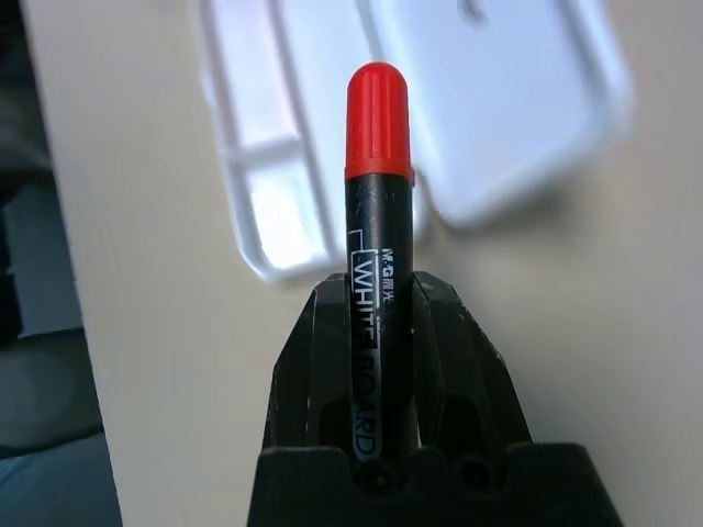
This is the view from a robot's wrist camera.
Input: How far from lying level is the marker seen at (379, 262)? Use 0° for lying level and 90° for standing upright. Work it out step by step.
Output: Ends: upper (372, 63); lower (385, 460)
Axis, lower to upper (right, down, forward): (-0.03, -0.99, 0.10)
Up: (-0.09, -0.17, -0.98)
Result: 4 degrees
